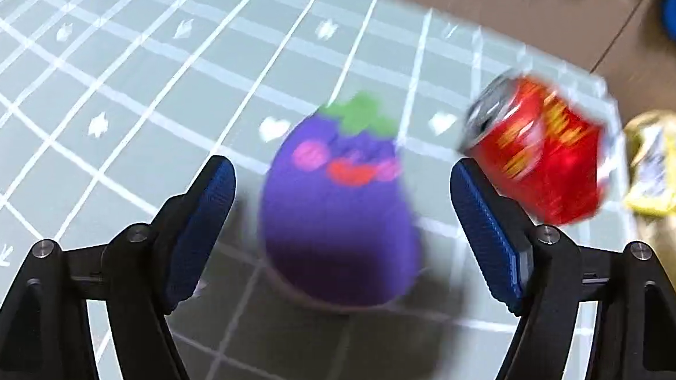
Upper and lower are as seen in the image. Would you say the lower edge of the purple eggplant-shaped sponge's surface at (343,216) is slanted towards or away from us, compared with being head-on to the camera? Towards us
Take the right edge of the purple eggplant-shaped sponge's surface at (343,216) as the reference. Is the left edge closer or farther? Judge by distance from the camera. Closer
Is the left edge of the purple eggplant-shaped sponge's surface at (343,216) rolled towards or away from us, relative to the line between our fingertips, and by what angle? Towards us by 11 deg
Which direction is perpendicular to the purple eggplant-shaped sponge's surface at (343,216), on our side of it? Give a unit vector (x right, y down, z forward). (0.20, -0.44, -0.88)
